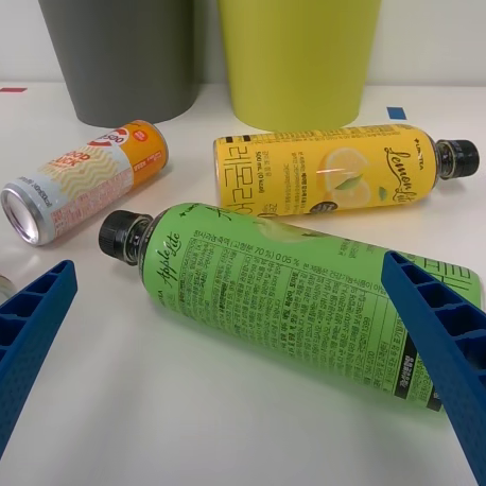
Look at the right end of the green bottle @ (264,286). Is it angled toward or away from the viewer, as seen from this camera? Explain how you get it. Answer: Ends: right (449,367); left (106,216)
Axis, left to right (right, down, forward): x=0.88, y=0.34, z=-0.34
Result: Toward the viewer
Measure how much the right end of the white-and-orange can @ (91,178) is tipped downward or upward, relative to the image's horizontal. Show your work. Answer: Ends: right (162,136); left (12,225)
Result: 31 degrees upward
